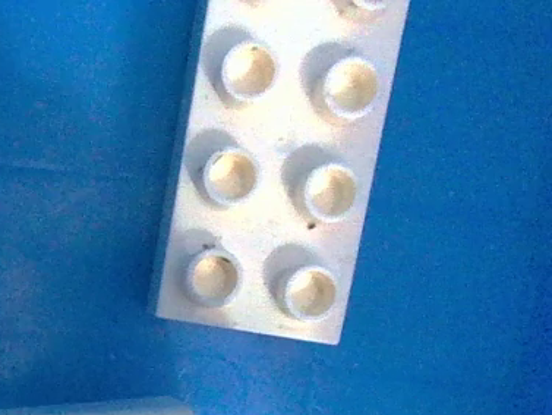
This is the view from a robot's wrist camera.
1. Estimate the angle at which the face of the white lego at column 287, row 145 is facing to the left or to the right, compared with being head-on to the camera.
16° to the right
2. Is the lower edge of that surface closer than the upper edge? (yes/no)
yes
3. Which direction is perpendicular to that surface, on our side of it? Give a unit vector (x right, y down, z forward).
[0.26, -0.09, -0.96]
